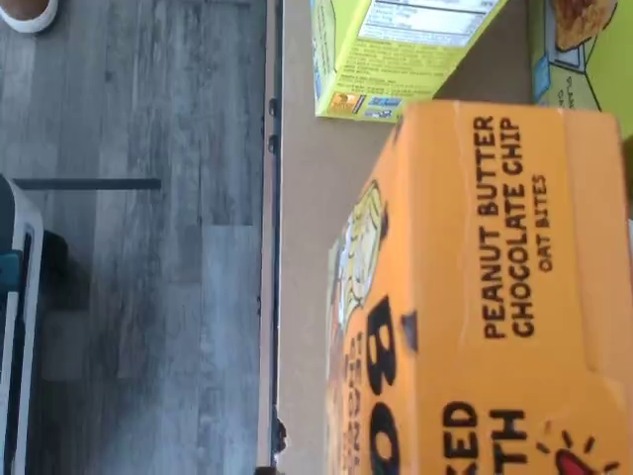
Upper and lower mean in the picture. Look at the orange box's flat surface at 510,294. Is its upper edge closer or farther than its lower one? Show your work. Normal (right, down, forward): x=0.03, y=-0.26, z=-0.96
Result: farther
